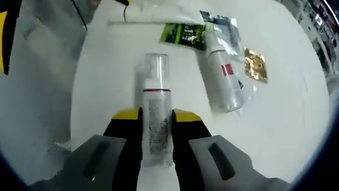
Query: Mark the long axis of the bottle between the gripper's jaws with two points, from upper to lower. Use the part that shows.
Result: [156, 54] and [157, 166]
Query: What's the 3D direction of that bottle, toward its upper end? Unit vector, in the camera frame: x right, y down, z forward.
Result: x=-0.04, y=-0.99, z=0.16
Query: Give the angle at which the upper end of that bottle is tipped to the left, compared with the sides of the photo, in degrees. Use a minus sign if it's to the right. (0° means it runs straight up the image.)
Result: 0
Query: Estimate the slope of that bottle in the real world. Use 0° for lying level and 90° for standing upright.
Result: 6°
